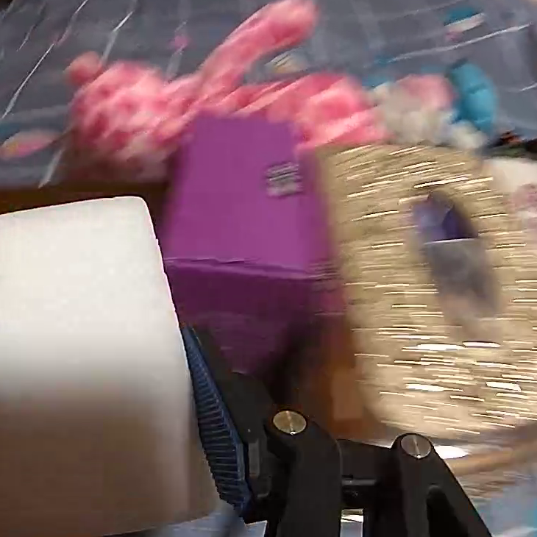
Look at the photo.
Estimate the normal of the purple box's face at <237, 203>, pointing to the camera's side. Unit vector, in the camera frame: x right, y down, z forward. x=0.13, y=-0.63, z=-0.76
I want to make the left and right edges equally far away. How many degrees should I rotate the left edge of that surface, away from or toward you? turn it away from me by 5 deg
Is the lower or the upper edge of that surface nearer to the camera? lower
